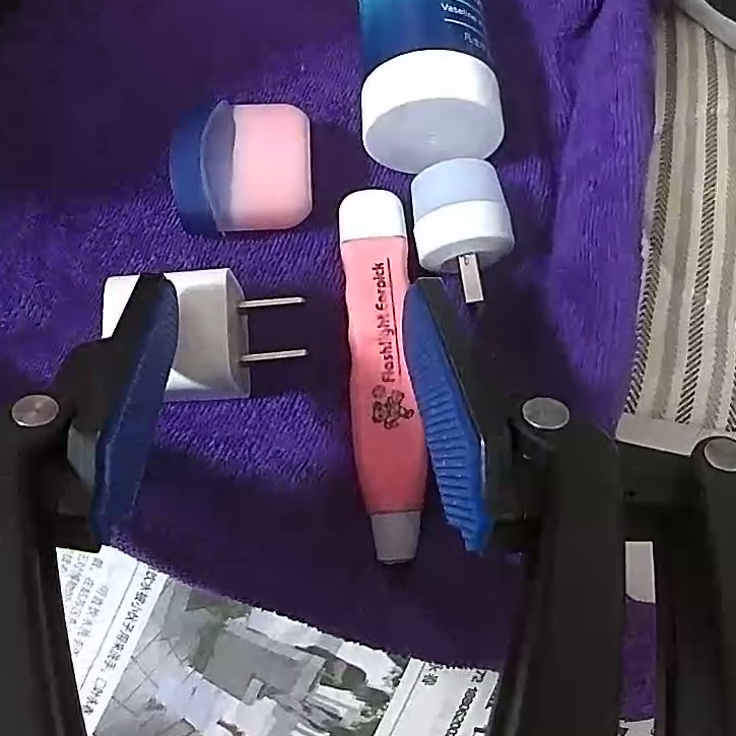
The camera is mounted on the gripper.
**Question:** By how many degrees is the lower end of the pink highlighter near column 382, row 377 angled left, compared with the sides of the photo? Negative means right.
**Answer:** -5

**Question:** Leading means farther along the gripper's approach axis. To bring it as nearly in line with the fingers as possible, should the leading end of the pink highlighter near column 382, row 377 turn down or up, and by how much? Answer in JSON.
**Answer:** {"turn": "down", "degrees": 41}

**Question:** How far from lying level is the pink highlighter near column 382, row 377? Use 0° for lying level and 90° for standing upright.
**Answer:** 1 degree

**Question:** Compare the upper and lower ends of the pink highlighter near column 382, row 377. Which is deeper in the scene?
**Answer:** upper

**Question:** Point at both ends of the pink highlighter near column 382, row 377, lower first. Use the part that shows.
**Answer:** column 396, row 563 and column 363, row 190

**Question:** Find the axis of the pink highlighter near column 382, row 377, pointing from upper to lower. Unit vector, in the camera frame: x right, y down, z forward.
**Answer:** (0.09, 0.97, -0.21)

